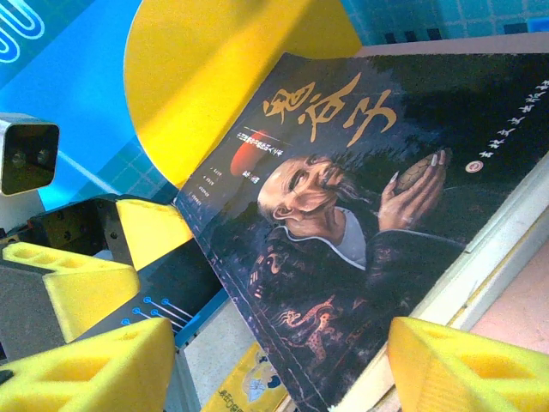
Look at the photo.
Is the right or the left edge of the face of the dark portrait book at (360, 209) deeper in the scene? The left edge
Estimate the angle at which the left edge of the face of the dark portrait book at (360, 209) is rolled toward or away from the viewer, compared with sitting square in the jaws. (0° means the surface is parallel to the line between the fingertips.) Away from the viewer by 38°
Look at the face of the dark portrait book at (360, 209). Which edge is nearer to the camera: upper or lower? The lower edge
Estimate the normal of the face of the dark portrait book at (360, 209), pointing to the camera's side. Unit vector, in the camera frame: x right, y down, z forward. x=-0.63, y=-0.53, z=-0.57
